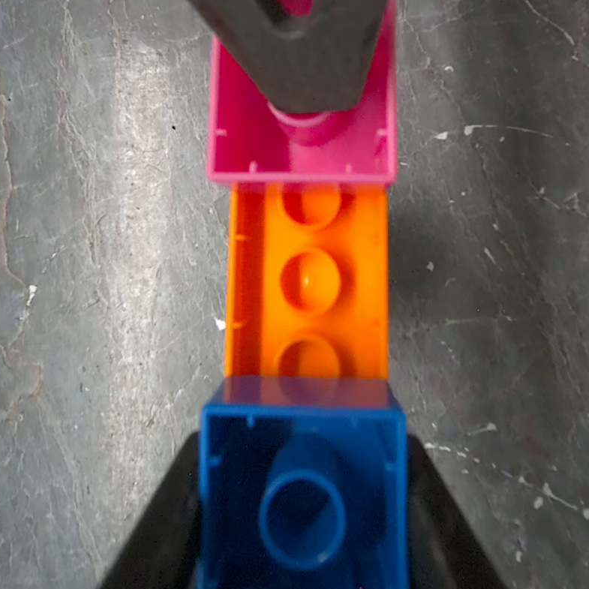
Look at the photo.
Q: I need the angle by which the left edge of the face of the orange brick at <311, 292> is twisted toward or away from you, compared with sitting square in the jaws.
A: 5° away from me.
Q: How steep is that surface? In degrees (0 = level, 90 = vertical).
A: 1°.
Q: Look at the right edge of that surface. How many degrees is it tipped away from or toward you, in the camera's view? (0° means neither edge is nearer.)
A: 5° toward me.
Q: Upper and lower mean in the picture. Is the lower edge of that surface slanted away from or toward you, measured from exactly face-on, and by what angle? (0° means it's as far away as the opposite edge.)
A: 6° away from me.
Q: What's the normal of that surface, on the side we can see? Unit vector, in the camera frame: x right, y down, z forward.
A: [-0.12, 0.11, -0.99]
